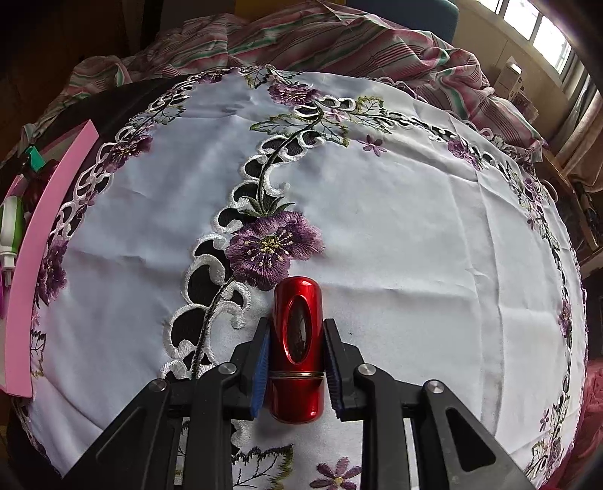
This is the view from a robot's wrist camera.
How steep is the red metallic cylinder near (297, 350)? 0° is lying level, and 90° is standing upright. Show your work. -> Ends: upper (299, 276); lower (294, 423)
Axis, lower to upper (right, down, forward): (0.03, -0.92, 0.38)
Up: (0.12, -0.47, -0.88)
Result: 6 degrees
